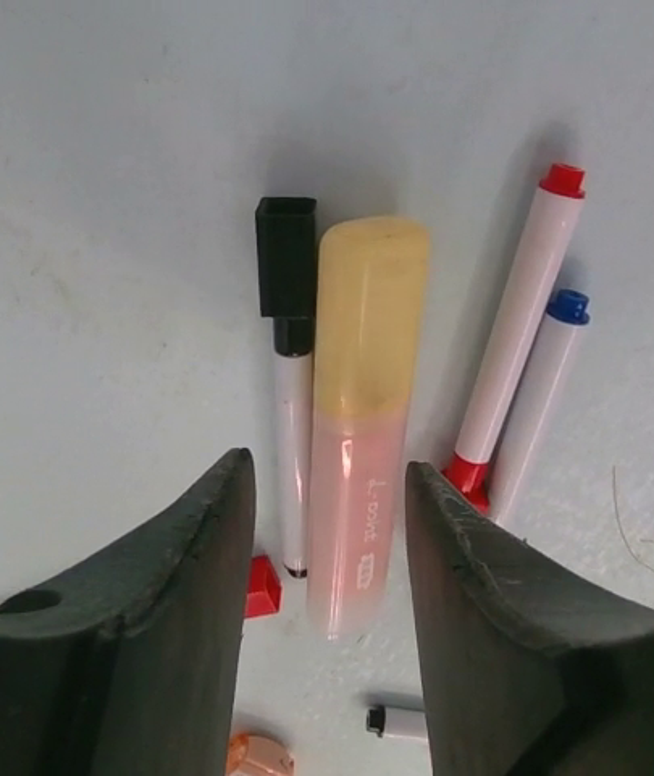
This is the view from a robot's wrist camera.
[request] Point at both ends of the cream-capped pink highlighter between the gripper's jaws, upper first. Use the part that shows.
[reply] x=374, y=215 and x=342, y=638
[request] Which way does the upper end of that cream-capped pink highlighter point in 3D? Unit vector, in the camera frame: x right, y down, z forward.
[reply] x=0.04, y=-0.86, z=-0.52
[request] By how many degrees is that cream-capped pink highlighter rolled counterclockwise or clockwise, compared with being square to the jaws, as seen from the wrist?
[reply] 3 degrees clockwise.
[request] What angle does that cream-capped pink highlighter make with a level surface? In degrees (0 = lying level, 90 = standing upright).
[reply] 1 degree.
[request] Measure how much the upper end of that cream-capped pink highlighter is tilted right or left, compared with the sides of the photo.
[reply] 4 degrees right.
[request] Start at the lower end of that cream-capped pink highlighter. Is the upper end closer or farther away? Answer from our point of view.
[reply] Closer.
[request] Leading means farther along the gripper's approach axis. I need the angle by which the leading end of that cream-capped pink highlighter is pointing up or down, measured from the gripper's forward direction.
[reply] 71 degrees up.
